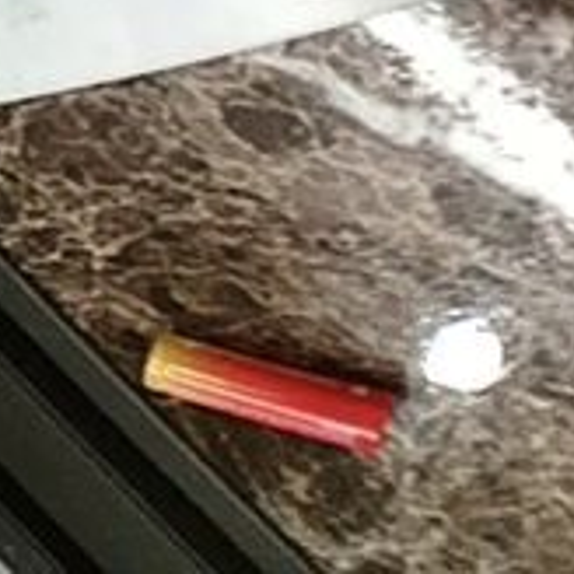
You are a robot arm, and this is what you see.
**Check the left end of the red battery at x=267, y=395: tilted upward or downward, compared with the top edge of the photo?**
Upward.

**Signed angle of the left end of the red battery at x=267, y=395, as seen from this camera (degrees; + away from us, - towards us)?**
13

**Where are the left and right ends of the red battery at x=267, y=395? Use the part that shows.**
x=148, y=360 and x=389, y=427

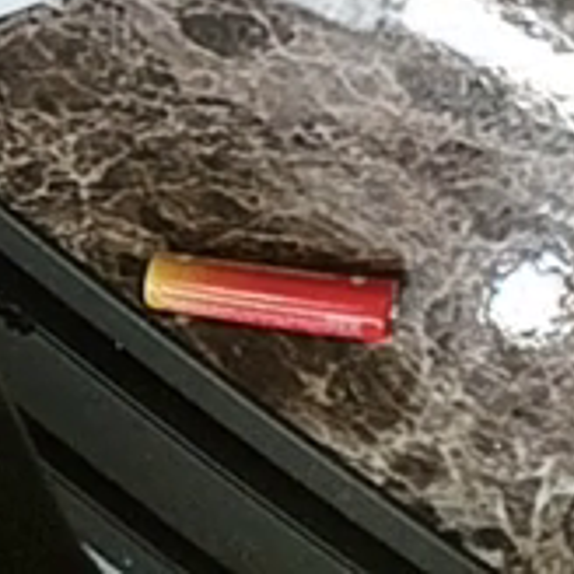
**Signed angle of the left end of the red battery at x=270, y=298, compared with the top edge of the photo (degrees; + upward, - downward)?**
7

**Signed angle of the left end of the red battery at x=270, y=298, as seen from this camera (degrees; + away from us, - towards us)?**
16

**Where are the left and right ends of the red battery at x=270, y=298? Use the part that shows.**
x=144, y=280 and x=397, y=311

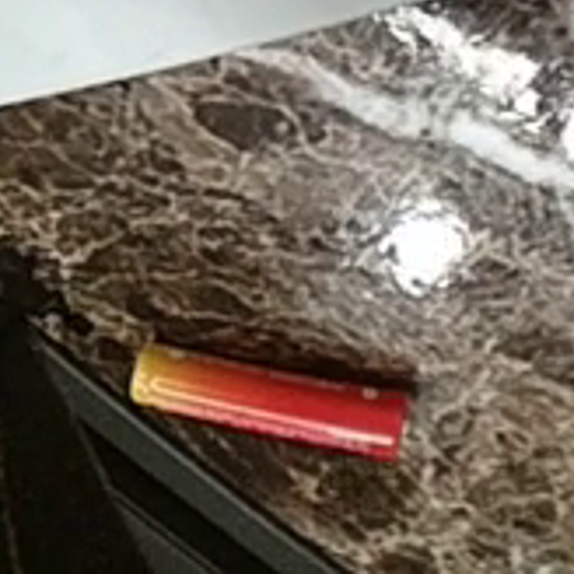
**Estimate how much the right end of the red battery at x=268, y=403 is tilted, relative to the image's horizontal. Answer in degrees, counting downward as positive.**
11

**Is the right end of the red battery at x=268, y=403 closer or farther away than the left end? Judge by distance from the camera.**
Closer.

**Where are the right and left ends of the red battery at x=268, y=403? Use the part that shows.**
x=405, y=427 and x=133, y=374

